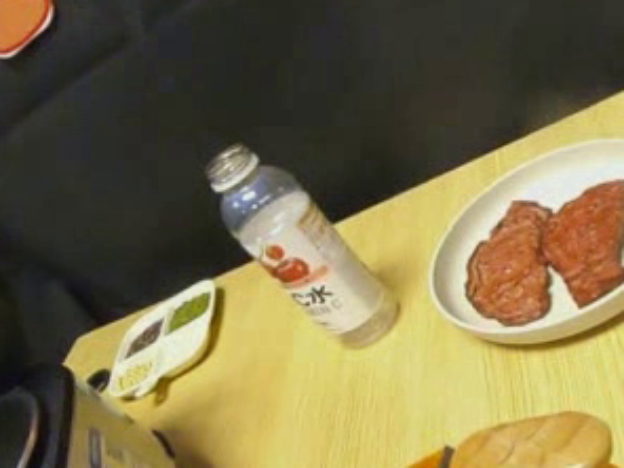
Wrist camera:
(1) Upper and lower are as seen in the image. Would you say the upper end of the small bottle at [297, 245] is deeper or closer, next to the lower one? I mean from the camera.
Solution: closer
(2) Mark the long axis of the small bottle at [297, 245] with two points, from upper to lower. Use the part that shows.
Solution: [219, 152] and [380, 334]
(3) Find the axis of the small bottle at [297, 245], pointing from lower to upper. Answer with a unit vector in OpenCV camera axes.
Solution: [-0.58, -0.76, -0.29]
